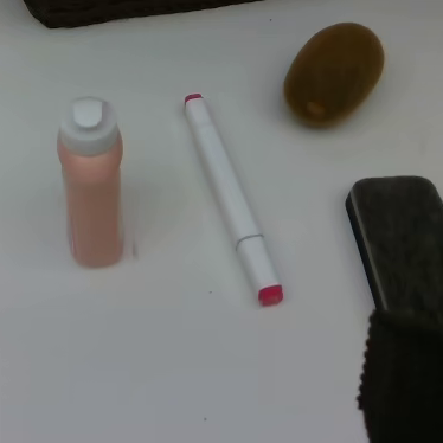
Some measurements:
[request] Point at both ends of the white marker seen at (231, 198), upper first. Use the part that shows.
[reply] (190, 95) and (273, 305)
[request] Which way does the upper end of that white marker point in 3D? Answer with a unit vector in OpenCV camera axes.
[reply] [-0.30, -0.83, 0.47]
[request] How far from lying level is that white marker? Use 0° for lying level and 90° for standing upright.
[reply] 0°
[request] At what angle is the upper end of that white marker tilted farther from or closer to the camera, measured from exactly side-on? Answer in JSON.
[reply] {"direction": "farther", "degrees": 30}
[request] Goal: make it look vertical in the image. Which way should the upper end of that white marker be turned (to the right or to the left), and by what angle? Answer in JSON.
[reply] {"turn": "right", "degrees": 22}
